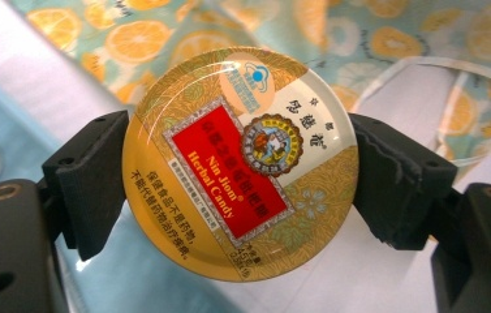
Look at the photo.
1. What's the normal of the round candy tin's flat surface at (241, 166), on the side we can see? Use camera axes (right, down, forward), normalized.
[0.07, 0.05, -1.00]
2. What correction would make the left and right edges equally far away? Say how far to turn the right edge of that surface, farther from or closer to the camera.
Turn it closer to the camera by 3 deg.
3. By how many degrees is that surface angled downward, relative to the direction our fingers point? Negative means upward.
-14
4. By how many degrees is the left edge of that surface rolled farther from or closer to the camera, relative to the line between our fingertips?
Farther by 2 deg.
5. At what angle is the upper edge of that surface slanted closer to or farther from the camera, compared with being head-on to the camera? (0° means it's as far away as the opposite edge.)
Closer by 5 deg.
